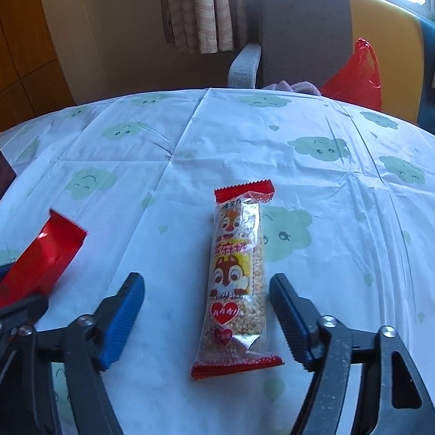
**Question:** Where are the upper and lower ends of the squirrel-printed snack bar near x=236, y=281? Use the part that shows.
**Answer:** x=236, y=178 and x=231, y=382

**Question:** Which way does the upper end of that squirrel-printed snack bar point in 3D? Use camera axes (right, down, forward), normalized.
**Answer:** (0.05, -0.80, 0.60)

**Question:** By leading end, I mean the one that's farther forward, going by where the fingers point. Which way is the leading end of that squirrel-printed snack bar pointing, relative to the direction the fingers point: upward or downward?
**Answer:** up

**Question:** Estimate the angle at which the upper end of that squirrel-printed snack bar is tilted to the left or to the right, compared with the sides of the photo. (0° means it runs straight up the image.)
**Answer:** 2° right

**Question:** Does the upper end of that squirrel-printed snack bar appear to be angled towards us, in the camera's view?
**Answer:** no

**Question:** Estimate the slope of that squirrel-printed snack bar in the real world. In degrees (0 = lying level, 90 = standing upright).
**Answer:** 1°

